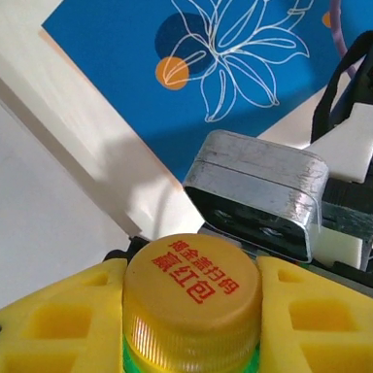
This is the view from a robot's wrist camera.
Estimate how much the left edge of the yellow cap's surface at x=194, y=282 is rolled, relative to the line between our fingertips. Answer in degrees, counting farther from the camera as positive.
-1
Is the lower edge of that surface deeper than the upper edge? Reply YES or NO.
NO
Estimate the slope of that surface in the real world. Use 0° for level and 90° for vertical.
49°.
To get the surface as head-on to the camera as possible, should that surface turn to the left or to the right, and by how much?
0°.
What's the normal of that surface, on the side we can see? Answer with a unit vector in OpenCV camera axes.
x=-0.01, y=-0.87, z=-0.49
